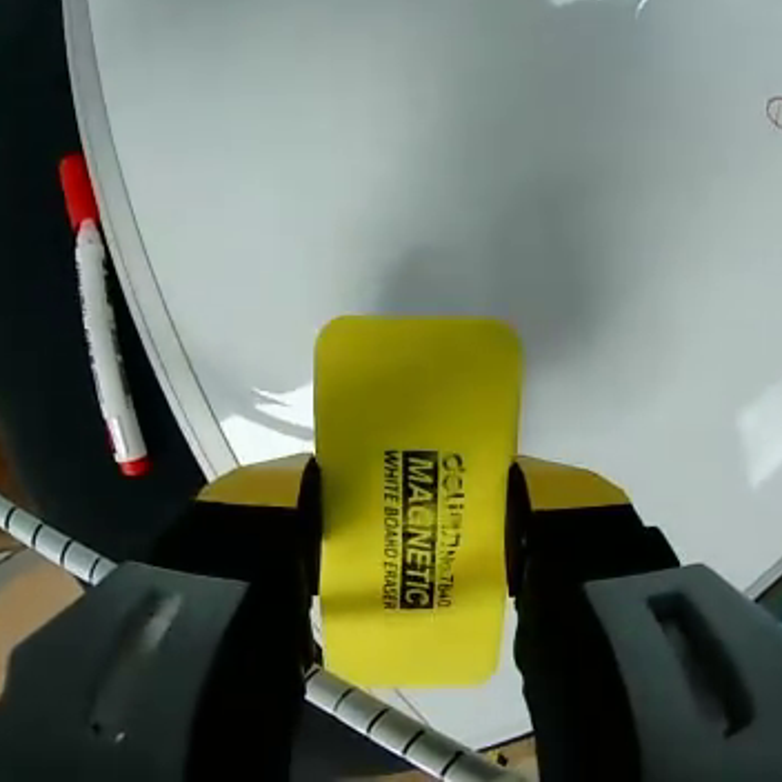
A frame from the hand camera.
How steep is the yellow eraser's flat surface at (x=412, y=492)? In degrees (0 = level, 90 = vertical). 8°
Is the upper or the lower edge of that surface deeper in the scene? lower
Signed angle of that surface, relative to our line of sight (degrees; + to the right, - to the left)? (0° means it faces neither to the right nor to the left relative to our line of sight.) 0
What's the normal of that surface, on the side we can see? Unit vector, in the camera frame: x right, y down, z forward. [-0.04, 0.07, -1.00]
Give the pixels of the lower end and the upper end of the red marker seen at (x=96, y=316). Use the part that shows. (x=138, y=476) and (x=81, y=151)
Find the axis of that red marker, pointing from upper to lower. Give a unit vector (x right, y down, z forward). [0.24, 0.95, 0.17]
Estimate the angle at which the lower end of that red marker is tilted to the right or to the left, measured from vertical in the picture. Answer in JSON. {"direction": "right", "degrees": 10}
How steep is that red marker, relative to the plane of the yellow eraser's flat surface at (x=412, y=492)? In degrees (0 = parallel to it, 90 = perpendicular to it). 6°
